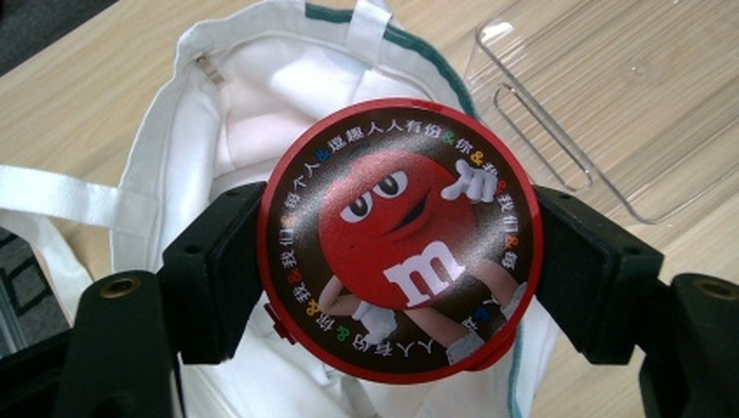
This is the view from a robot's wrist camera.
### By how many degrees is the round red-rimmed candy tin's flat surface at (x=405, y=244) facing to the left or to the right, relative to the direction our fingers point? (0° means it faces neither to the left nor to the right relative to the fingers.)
Left by 1 degree

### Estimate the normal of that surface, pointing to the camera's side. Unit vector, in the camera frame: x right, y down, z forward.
(-0.01, -0.08, -1.00)

